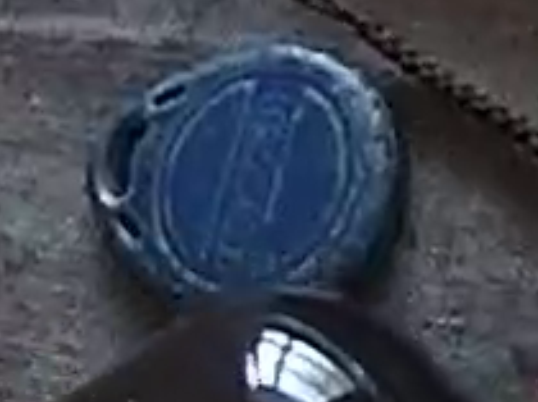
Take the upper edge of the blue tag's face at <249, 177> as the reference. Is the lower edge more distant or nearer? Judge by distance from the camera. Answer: nearer
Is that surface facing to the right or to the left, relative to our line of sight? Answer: left
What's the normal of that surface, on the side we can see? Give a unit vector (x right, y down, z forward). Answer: [-0.43, -0.38, -0.82]
